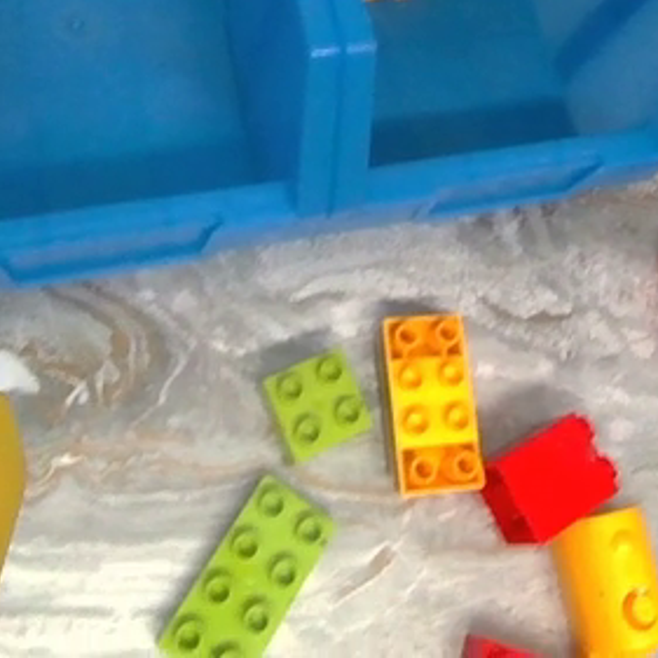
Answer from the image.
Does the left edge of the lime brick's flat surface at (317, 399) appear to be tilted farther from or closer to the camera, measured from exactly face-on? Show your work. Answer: Normal (right, down, forward): x=0.20, y=-0.19, z=-0.96
Result: Closer
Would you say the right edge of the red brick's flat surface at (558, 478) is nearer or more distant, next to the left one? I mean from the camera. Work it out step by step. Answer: Normal (right, down, forward): x=0.19, y=-0.19, z=-0.96
Result: More distant
